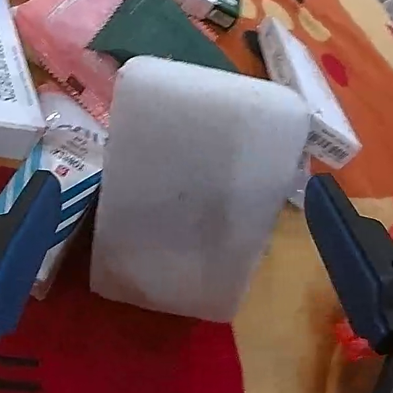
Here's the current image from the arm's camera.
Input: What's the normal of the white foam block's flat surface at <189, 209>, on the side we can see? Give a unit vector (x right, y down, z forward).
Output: (-0.07, 0.48, -0.88)
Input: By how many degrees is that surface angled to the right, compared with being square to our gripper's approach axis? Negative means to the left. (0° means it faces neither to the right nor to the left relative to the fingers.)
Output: -7
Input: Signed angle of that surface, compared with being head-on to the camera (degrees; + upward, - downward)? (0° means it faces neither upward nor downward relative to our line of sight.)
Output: -30
